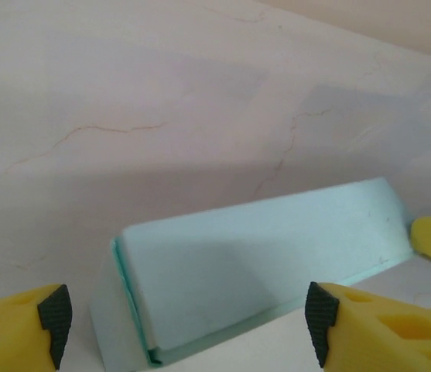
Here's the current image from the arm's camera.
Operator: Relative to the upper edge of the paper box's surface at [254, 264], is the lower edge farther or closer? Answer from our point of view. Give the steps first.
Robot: Normal (right, down, forward): (0.43, -0.47, -0.77)
Result: closer
